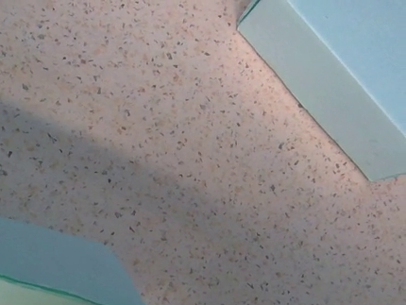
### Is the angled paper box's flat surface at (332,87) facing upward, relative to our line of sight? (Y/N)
N

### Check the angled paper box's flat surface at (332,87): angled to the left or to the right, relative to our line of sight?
Left

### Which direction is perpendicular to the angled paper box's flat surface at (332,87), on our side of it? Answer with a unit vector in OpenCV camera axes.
[-0.58, 0.59, -0.56]

